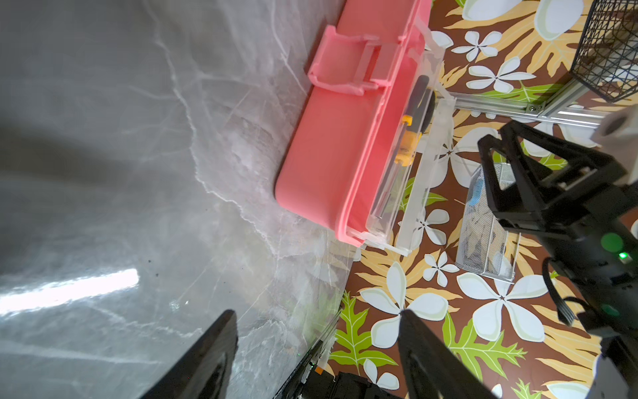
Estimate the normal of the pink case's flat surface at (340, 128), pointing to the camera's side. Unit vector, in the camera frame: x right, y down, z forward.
x=-0.42, y=-0.24, z=-0.87

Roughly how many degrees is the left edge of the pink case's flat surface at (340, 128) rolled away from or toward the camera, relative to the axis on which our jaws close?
away by 26°

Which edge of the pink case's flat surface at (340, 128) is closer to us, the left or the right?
right

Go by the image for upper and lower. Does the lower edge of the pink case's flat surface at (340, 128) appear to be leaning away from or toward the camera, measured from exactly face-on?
toward

